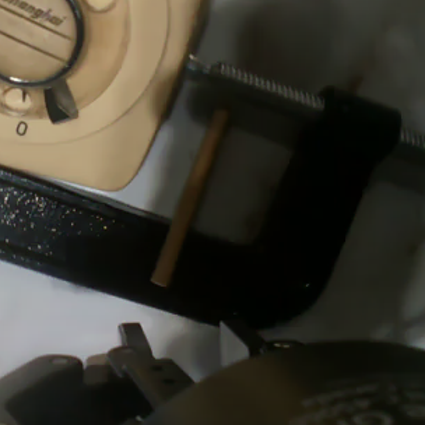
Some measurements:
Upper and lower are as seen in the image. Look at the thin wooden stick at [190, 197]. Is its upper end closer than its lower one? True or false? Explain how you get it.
Ends: upper [223, 109]; lower [158, 284]
Axis, lower to upper (right, down, forward): x=0.34, y=-0.93, z=0.13
Result: False

